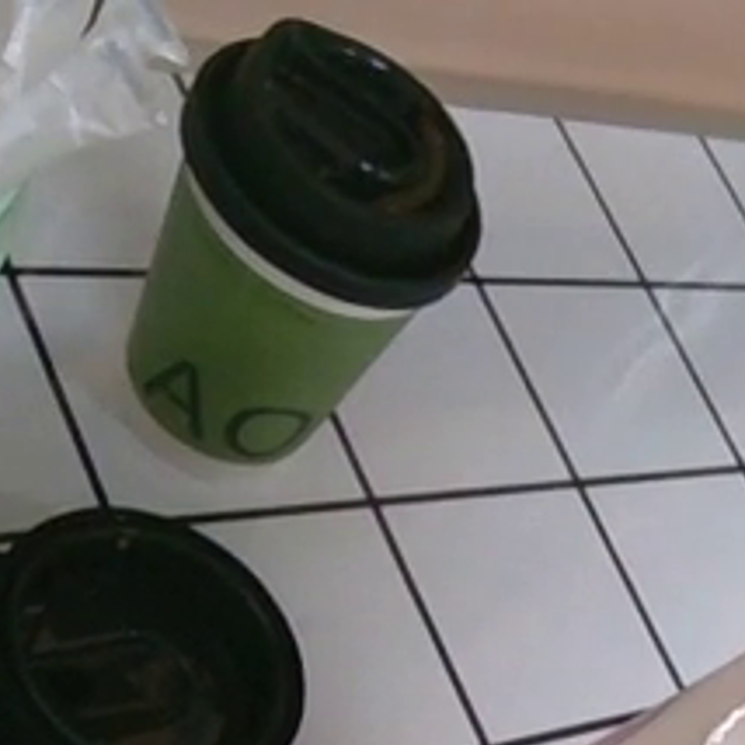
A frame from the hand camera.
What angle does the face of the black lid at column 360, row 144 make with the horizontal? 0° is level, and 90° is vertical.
6°
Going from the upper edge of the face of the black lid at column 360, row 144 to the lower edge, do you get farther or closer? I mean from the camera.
Closer
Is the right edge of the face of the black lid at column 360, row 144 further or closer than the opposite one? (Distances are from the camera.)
Further
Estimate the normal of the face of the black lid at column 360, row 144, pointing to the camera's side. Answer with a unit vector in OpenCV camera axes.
(0.46, -0.55, -0.69)
